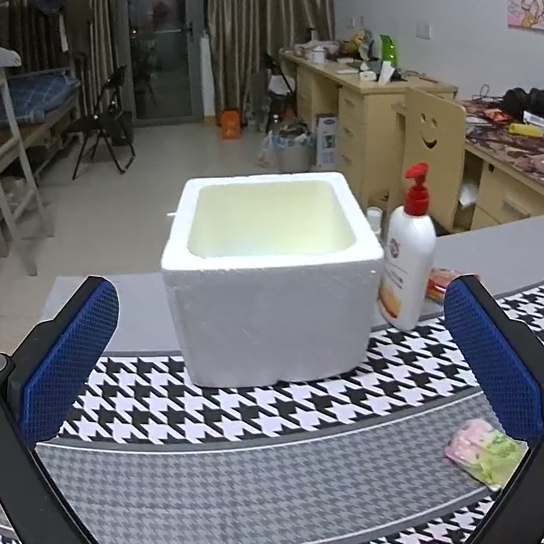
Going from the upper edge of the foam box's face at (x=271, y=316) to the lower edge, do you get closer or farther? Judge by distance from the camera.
Farther

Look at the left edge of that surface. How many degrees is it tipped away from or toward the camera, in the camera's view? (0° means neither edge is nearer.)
Toward the camera by 6°

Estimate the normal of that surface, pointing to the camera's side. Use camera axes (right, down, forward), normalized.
x=0.07, y=0.63, z=-0.77

